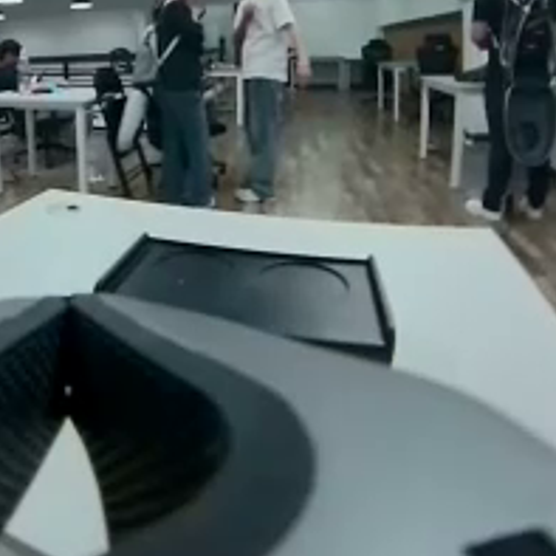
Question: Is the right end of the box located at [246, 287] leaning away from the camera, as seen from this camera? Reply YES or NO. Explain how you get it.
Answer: Ends: right [401, 313]; left [103, 254]
Axis, left to right (right, down, forward): [0.98, 0.17, -0.13]
Result: NO

